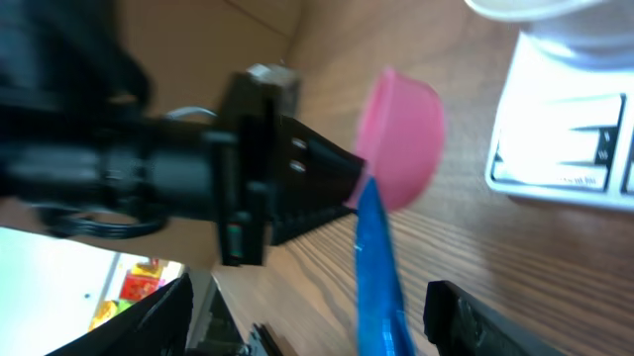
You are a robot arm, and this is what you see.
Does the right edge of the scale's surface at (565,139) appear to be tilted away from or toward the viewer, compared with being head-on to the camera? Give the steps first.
Normal (right, down, forward): [-0.86, -0.20, -0.47]
Result: Toward the viewer
